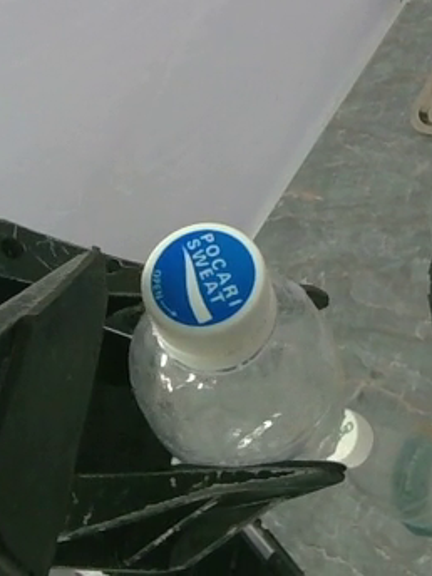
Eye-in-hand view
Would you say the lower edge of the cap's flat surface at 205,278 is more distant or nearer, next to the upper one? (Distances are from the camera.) nearer
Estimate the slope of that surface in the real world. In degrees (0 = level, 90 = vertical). 42 degrees
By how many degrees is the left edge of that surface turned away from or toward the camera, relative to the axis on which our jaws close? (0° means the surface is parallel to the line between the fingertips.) 2 degrees toward
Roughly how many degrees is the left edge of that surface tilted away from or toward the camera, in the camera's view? 4 degrees away
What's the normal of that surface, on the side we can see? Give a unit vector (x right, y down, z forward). (-0.05, -0.31, -0.95)
